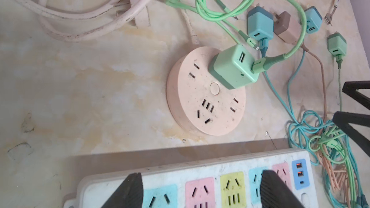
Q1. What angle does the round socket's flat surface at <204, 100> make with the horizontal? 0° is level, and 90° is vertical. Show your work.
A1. Normal (right, down, forward): (0.48, -0.15, -0.86)
Up: (0.48, -0.14, -0.86)
Result: 0°

